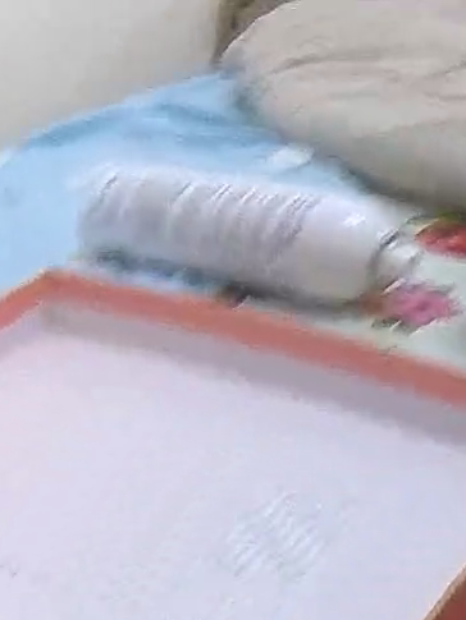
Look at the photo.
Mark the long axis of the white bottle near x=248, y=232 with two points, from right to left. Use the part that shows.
x=414, y=271 and x=85, y=204

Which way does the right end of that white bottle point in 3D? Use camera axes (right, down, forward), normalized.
x=0.79, y=0.25, z=-0.56

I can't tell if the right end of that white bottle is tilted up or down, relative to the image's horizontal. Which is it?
Down.

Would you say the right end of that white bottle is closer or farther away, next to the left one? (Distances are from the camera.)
Closer.

